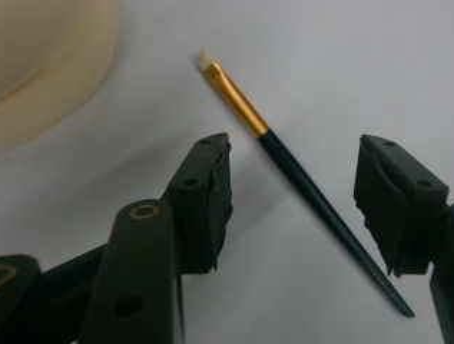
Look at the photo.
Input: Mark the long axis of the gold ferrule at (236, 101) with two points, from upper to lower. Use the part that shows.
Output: (207, 66) and (263, 133)
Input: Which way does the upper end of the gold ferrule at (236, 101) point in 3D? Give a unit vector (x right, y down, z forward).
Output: [-0.65, -0.76, 0.00]
